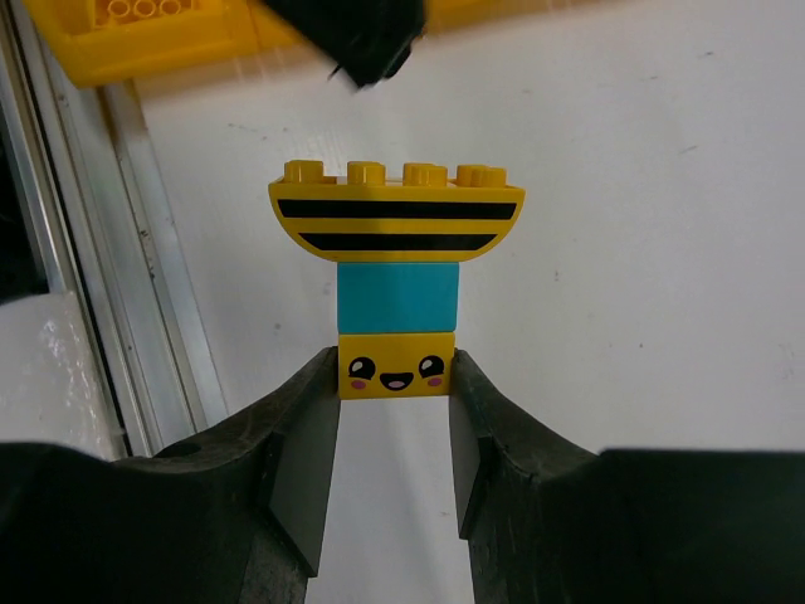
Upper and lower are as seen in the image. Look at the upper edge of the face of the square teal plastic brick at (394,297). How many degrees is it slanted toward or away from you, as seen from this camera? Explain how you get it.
Normal (right, down, forward): [0.09, 0.23, -0.97]
Result: Toward by 13°.
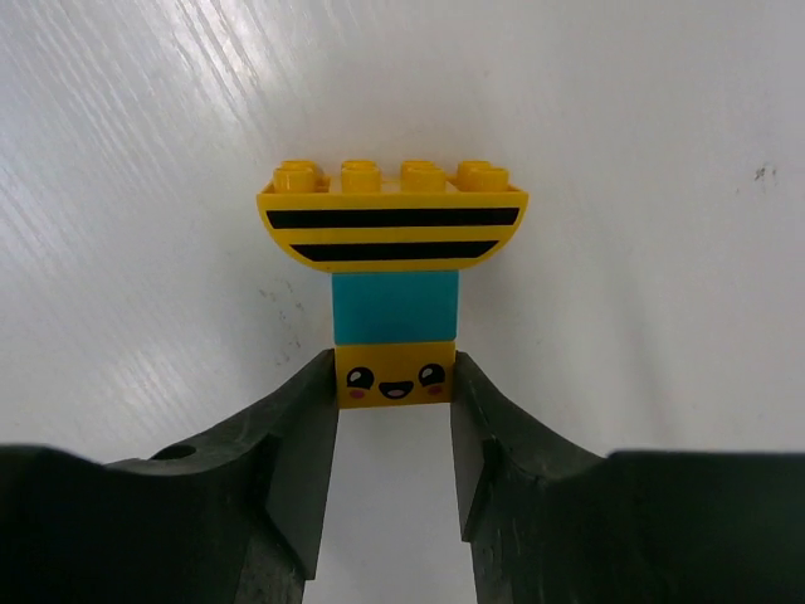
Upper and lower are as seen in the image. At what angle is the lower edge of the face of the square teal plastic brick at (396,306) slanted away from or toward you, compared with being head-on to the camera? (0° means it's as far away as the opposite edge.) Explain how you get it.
Normal (right, down, forward): [0.11, 0.40, -0.91]
Result: Away by 24°.
